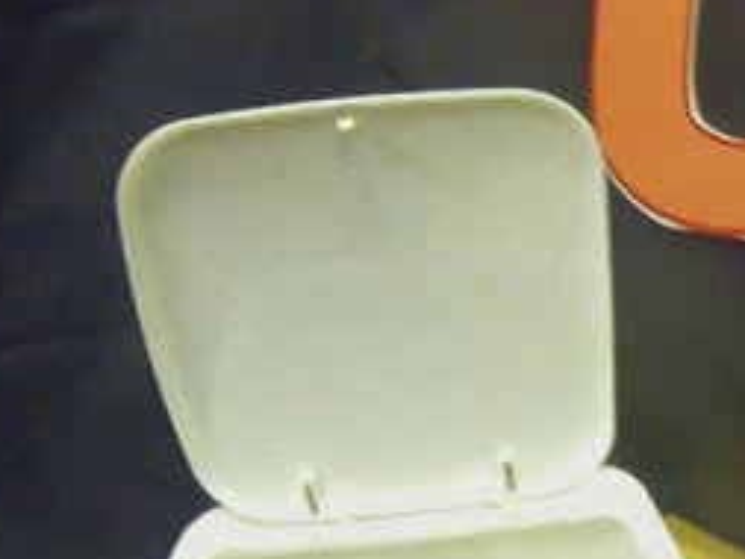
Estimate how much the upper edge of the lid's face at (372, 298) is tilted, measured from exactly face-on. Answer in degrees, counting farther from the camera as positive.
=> -20
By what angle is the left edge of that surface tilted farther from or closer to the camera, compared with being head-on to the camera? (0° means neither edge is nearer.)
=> farther from the camera by 3 degrees
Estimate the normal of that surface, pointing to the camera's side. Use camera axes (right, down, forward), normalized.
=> x=-0.05, y=0.31, z=-0.95
